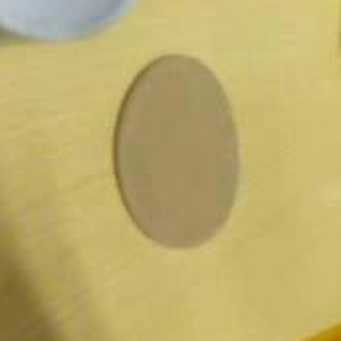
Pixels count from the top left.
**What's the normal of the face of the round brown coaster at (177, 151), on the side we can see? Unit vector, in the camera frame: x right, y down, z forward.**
(0.79, 0.05, -0.61)

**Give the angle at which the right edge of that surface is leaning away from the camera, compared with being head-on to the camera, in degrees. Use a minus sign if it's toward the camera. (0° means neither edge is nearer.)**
53

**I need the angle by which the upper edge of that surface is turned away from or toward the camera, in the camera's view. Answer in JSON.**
{"direction": "toward", "degrees": 4}

